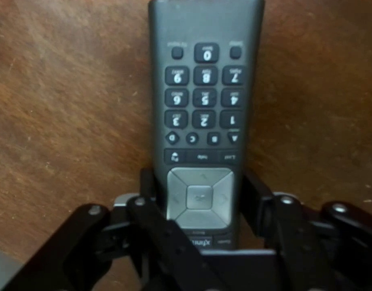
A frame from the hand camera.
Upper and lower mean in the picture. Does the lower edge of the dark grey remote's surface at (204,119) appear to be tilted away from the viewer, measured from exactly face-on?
Yes.
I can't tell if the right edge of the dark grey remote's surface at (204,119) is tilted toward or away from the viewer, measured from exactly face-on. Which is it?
Away from the viewer.
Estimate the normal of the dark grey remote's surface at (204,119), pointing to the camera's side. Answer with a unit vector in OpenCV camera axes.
[0.08, 0.28, -0.96]
